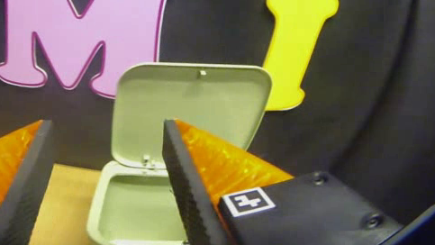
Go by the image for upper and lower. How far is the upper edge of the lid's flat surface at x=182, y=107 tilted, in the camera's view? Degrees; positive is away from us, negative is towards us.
-34
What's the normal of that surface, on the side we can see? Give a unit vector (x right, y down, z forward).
(0.18, 0.60, -0.78)
